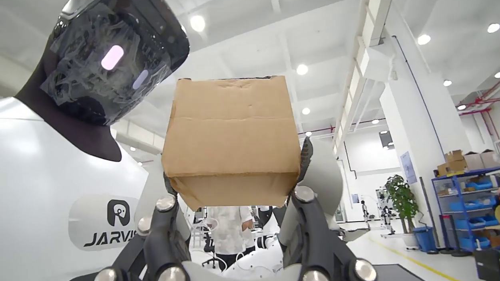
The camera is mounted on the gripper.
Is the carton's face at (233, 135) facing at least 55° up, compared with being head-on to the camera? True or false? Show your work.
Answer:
Normal (right, down, forward): x=0.01, y=-0.50, z=-0.87
Result: False
